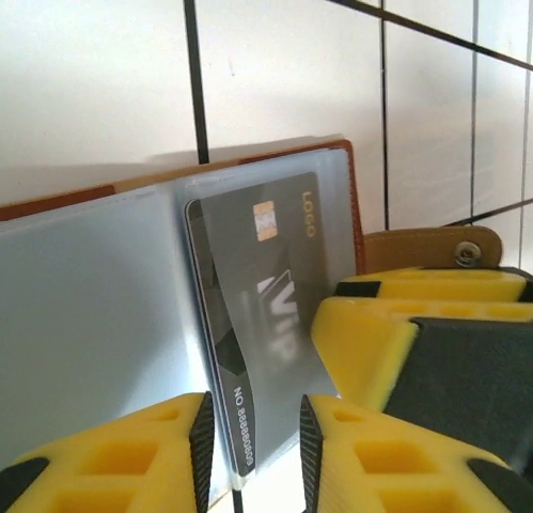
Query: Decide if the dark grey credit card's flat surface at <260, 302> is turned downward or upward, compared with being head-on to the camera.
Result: Down
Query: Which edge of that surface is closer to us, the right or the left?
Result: Left
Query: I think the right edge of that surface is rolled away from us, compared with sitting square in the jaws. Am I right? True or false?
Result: True
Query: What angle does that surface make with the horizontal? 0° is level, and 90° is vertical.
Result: 3°
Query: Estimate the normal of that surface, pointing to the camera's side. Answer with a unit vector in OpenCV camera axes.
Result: [0.66, 0.09, -0.74]
